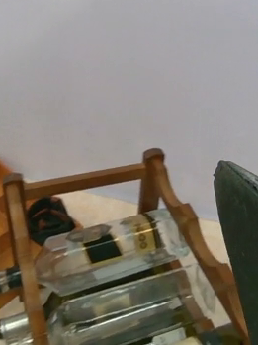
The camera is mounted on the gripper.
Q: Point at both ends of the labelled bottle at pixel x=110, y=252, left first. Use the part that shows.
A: x=36, y=276 and x=182, y=229
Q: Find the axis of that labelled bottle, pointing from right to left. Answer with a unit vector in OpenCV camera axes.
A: (-0.94, 0.29, -0.17)
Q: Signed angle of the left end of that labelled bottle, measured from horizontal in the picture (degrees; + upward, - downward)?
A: -18
